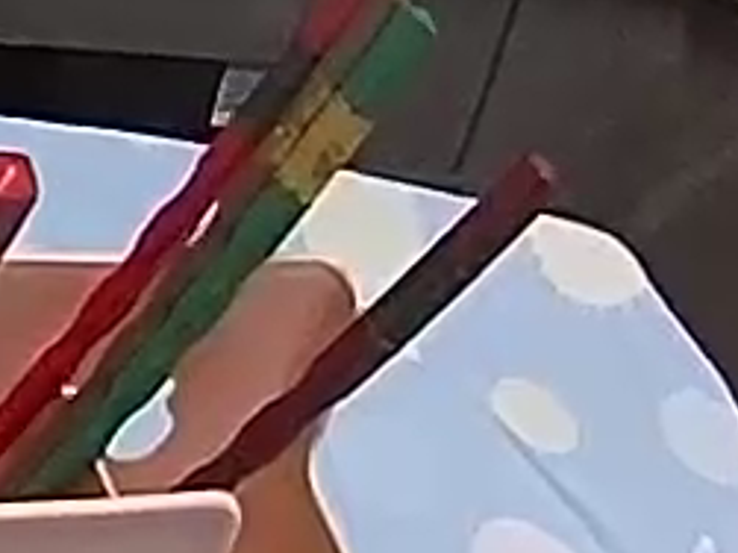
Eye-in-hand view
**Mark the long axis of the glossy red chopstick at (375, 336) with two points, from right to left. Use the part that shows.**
(550, 167) and (193, 498)

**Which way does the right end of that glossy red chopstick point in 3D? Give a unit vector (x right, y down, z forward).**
x=0.73, y=-0.64, z=-0.26

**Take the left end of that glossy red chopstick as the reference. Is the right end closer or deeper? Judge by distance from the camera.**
Closer.

